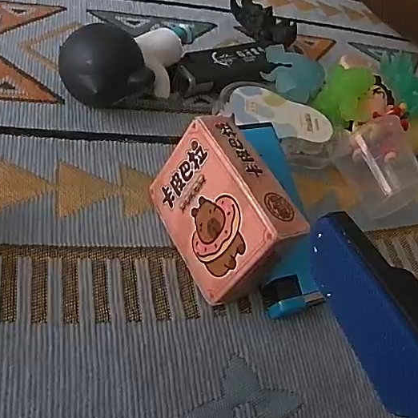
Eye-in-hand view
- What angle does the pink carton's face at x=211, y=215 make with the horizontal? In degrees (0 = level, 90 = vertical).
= 78 deg.
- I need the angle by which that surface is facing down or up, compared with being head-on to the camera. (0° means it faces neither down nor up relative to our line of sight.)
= 8 deg down.
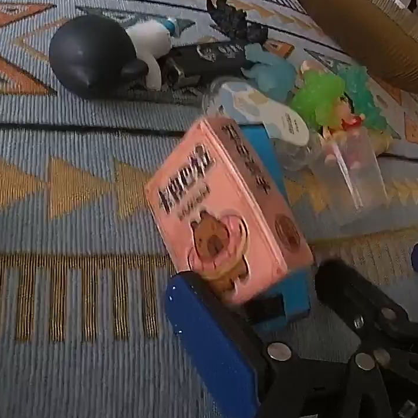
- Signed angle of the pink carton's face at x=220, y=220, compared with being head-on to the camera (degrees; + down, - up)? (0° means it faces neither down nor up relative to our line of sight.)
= 8
